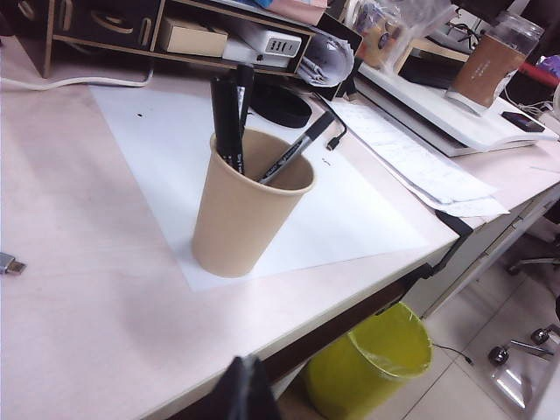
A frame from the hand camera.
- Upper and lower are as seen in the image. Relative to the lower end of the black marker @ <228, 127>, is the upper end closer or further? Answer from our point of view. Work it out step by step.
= Ends: upper <223, 77>; lower <232, 174>
Axis, lower to upper (right, down, forward): (-0.02, -0.84, -0.55)
Result: Closer.
